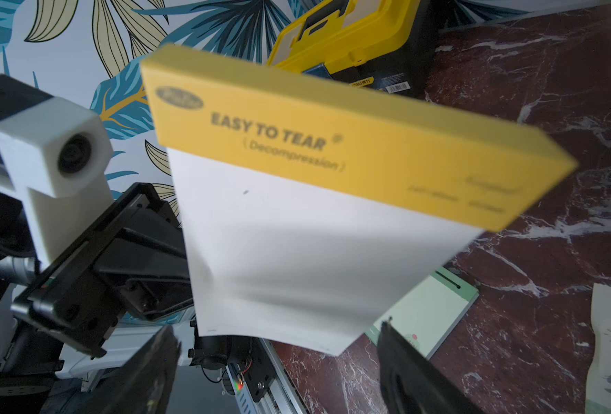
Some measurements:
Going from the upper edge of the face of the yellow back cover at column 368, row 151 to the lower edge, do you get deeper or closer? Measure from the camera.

deeper

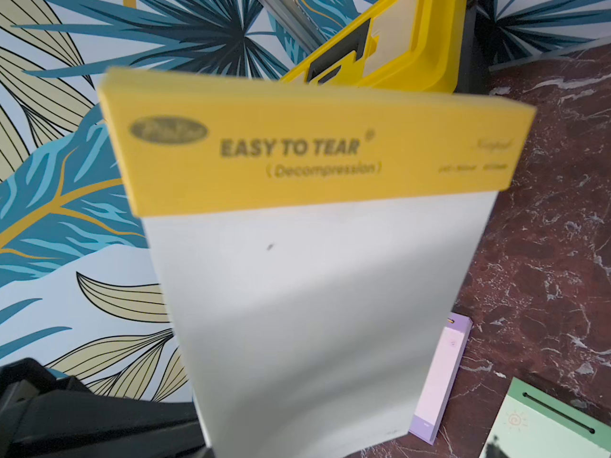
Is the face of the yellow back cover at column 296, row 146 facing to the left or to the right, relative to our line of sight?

right

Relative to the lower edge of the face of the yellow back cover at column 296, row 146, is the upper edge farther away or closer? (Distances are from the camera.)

closer

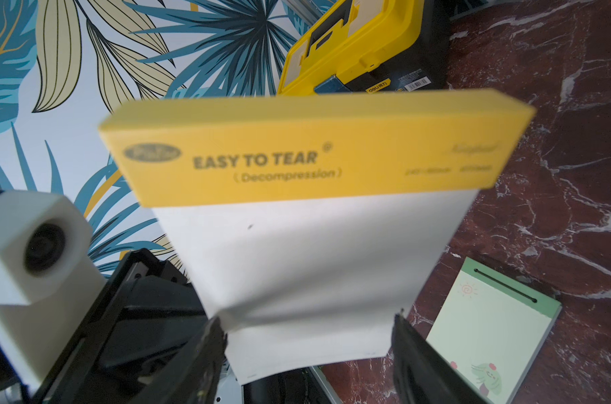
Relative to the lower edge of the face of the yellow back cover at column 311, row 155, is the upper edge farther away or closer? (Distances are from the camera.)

closer

